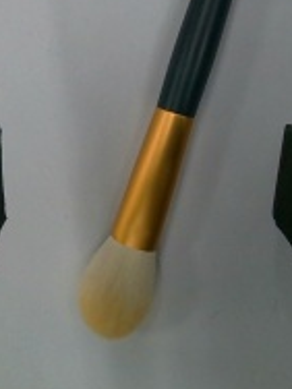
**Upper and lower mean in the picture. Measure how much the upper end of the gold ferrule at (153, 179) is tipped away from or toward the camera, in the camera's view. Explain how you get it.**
Ends: upper (176, 113); lower (129, 246)
Axis, lower to upper (right, down, forward): [0.33, -0.91, -0.25]
Result: 13° toward

